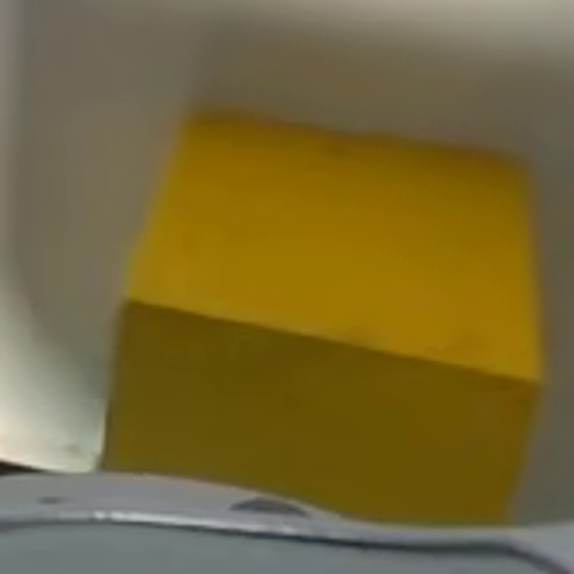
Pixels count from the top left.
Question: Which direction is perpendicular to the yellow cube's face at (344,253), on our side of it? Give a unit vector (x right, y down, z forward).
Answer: (0.17, -0.80, -0.57)

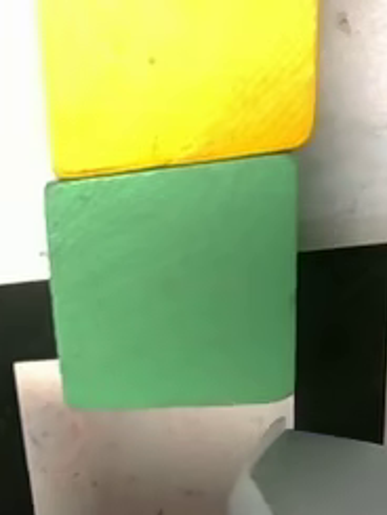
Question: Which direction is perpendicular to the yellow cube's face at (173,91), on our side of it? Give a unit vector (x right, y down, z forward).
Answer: (0.02, 0.20, -0.98)

